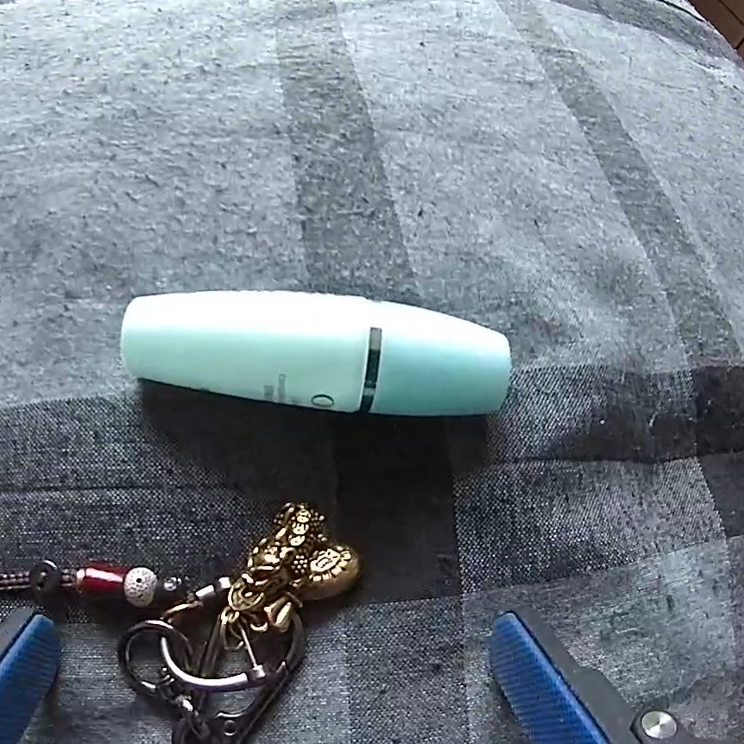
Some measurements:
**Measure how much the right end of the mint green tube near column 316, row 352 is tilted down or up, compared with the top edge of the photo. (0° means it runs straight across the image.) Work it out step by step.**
Ends: right column 509, row 381; left column 121, row 333
Result: Down by 7°.

